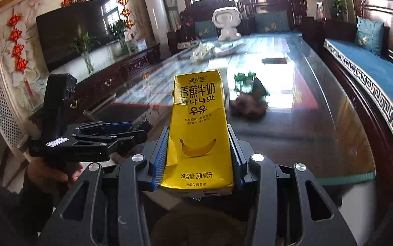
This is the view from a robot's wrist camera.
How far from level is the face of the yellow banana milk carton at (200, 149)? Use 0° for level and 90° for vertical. 15 degrees
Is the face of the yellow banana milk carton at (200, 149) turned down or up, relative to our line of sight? up
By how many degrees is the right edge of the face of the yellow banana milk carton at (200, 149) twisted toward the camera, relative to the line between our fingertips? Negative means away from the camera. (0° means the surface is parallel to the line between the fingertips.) 15
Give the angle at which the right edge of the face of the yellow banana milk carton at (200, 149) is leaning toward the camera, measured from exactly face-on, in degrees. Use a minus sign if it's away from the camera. 14
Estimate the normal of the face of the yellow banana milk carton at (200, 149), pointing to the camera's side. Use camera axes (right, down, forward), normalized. (-0.24, -0.56, -0.79)
